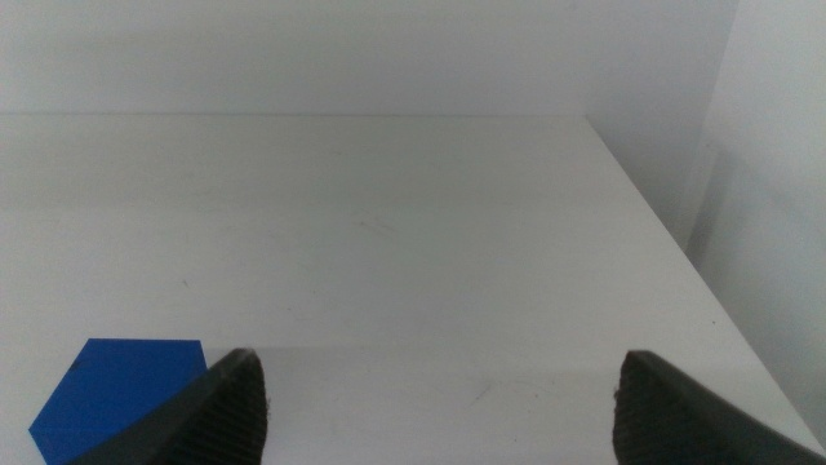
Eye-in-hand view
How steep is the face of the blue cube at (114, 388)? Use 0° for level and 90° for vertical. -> 1 deg
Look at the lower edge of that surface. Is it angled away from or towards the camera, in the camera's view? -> towards the camera
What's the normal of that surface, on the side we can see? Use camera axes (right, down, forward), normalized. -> [0.00, -0.84, -0.54]
